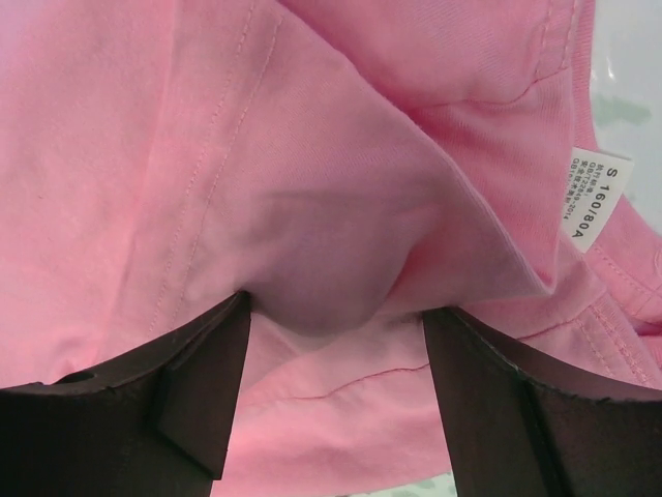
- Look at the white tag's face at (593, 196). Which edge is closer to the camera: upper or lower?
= the upper edge
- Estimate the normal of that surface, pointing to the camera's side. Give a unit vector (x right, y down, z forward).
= [-0.09, 0.46, -0.88]
